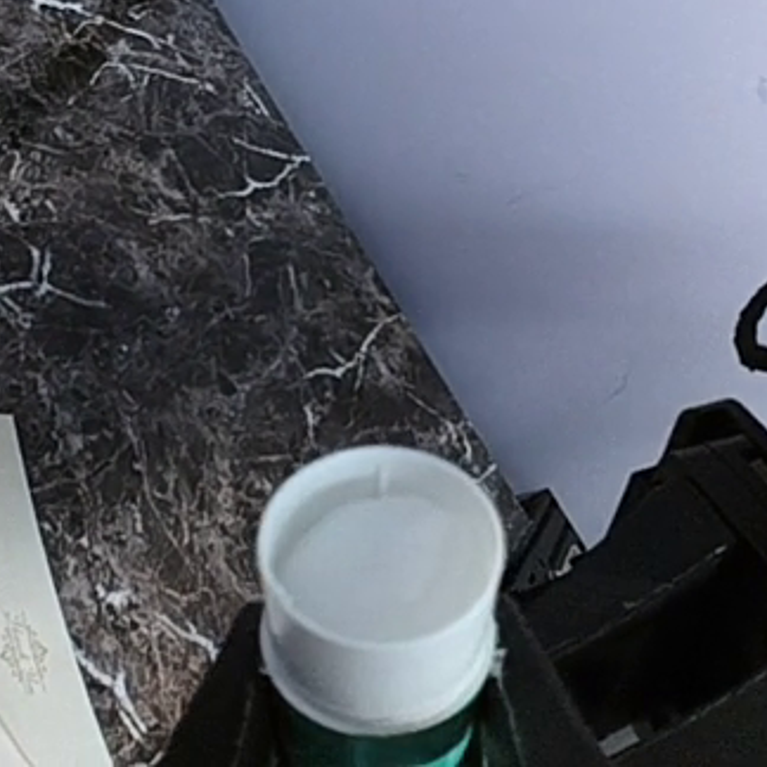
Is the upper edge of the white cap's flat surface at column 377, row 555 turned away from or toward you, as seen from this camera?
Away

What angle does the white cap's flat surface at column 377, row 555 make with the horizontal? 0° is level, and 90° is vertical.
48 degrees

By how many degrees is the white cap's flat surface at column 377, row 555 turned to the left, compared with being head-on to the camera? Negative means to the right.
-3

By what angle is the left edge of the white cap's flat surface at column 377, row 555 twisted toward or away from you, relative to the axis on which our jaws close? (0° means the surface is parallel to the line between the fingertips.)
3 degrees toward

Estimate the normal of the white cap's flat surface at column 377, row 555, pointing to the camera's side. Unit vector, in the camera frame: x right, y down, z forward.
x=0.06, y=-0.52, z=-0.85

